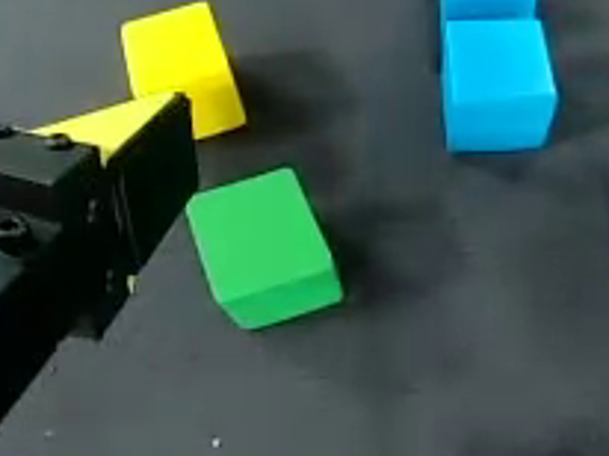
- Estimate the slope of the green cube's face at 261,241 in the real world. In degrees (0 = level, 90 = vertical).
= 1 degree.
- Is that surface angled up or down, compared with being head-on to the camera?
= Up.
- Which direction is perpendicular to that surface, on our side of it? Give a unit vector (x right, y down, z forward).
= x=-0.12, y=-0.37, z=-0.92
